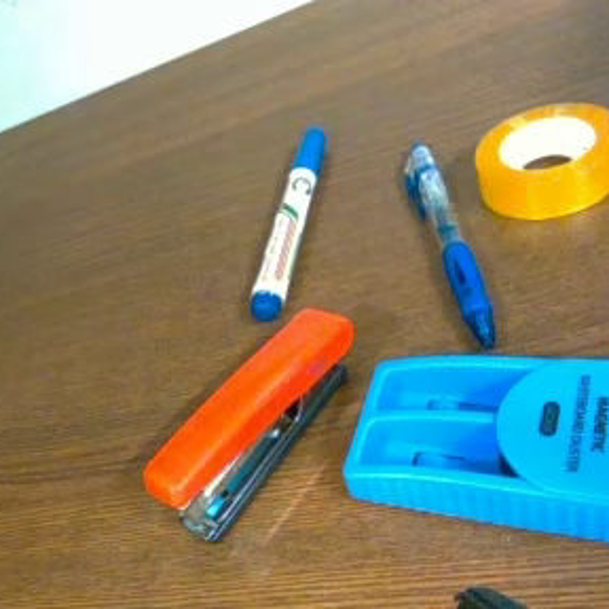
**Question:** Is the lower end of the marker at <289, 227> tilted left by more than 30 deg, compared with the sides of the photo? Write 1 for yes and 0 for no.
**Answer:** 0

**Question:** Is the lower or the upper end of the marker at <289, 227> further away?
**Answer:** Upper.

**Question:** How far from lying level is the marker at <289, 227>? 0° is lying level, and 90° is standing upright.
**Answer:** 1 deg.

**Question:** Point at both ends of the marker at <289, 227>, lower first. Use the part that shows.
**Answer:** <261, 321> and <318, 128>

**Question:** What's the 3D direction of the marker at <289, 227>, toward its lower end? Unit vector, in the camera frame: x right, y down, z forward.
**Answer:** [-0.17, 0.71, -0.68]

